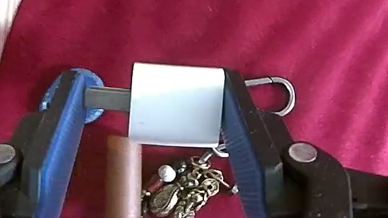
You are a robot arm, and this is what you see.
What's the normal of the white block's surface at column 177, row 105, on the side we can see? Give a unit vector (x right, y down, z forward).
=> [0.07, 0.19, -0.98]
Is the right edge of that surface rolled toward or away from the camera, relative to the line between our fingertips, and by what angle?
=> 2° toward the camera.
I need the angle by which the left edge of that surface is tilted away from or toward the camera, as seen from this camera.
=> 1° toward the camera.
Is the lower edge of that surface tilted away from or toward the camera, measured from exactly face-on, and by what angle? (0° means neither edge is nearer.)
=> 10° away from the camera.
